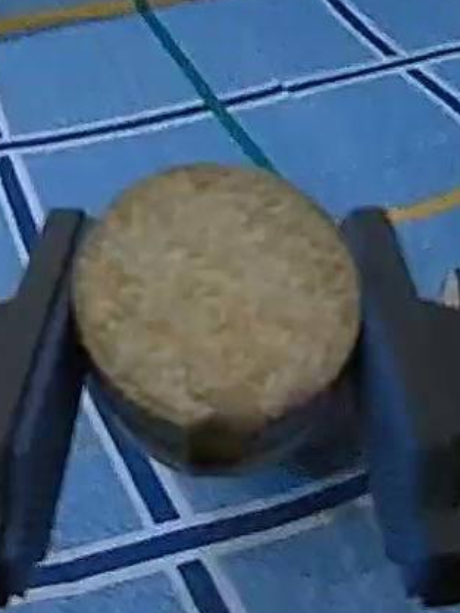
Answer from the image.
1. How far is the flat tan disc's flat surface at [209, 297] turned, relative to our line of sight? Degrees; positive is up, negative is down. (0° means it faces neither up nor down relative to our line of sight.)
22
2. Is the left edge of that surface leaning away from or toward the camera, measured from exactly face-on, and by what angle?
6 degrees toward the camera
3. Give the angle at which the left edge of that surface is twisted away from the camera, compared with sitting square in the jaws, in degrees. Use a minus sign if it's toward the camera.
-5
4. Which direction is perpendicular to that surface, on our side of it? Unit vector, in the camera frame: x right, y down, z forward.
x=0.11, y=-0.36, z=-0.92
